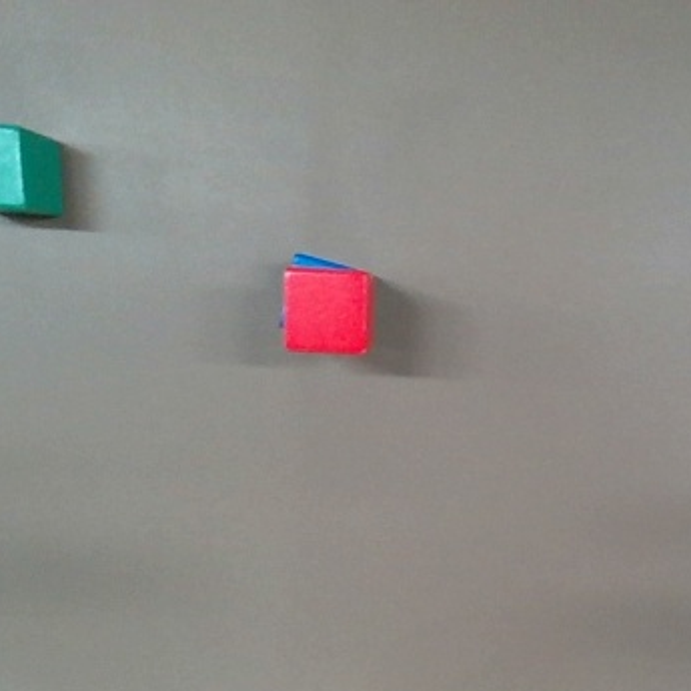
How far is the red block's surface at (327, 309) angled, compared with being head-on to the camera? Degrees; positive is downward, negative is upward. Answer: 8
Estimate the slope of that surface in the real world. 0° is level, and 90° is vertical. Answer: 7°.
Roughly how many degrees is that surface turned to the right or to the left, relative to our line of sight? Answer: To the left by 11°.
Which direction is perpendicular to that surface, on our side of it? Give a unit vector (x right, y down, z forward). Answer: [-0.16, 0.17, -0.97]
